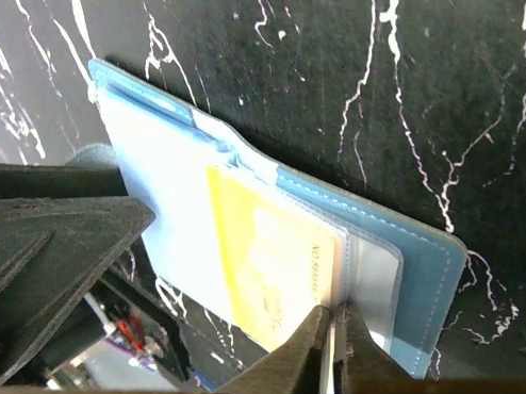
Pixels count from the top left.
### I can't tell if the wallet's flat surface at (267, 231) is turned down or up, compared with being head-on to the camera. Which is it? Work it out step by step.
Normal (right, down, forward): (-0.69, 0.42, -0.59)
Result: Down

